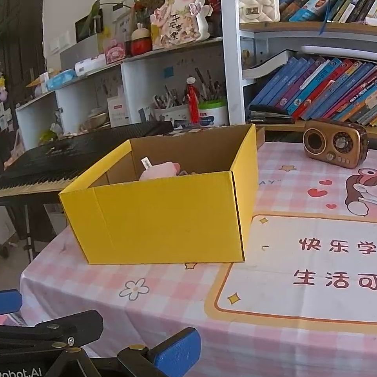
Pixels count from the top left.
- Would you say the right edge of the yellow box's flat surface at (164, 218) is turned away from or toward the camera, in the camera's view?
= Toward
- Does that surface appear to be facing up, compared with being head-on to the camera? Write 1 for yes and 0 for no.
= 0
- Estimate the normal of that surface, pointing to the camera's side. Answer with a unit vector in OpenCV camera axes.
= x=-0.27, y=0.45, z=-0.85
